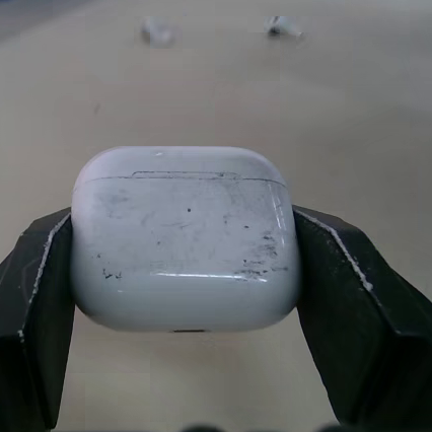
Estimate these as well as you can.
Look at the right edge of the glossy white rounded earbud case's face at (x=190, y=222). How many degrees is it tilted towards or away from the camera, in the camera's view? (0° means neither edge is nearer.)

6° away from the camera.

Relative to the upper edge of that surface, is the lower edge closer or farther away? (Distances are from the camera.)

Closer.

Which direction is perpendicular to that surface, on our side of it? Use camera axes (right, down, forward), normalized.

(0.15, -0.53, -0.84)

